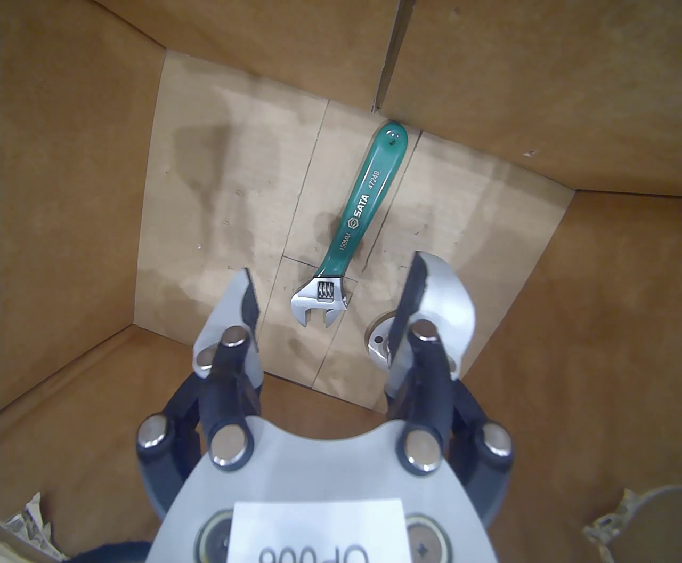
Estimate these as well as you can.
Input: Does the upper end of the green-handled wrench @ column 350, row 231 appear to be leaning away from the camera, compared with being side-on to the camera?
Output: No
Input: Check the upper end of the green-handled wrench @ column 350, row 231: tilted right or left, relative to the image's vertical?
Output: Right
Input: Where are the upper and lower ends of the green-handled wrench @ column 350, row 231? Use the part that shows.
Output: column 398, row 123 and column 307, row 328
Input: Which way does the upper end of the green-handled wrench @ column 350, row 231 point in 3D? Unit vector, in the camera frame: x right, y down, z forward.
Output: [0.39, -0.84, -0.37]
